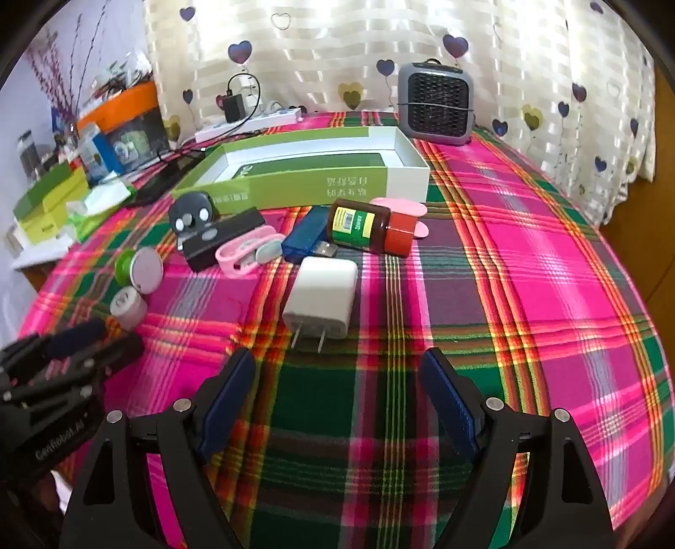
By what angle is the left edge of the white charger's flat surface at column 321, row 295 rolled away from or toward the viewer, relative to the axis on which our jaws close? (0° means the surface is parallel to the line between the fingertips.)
away by 4°
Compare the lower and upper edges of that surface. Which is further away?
upper
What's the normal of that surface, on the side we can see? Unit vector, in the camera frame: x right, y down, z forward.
[-0.06, -0.67, -0.74]
